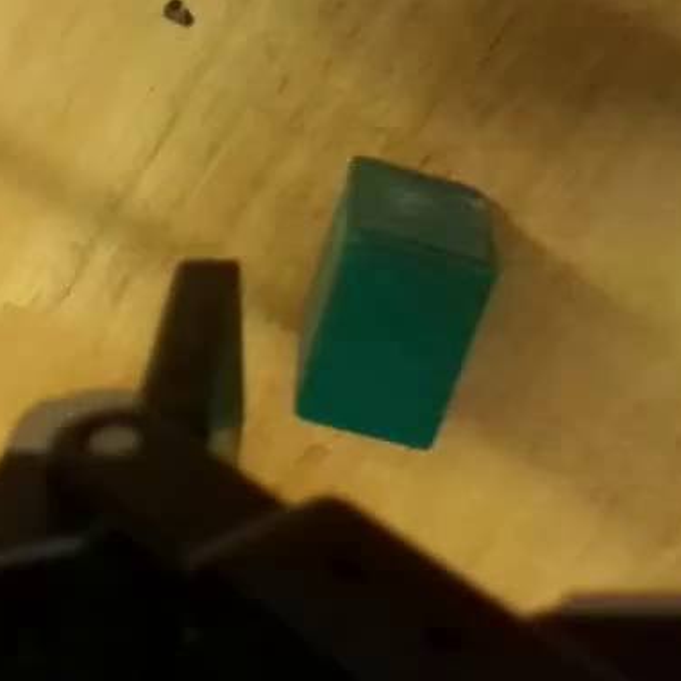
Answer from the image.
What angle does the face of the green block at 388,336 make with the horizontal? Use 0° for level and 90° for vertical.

1 deg

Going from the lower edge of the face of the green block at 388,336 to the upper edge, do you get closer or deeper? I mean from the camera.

closer

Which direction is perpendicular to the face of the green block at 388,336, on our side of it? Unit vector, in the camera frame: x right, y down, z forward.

(-0.05, 0.45, -0.89)

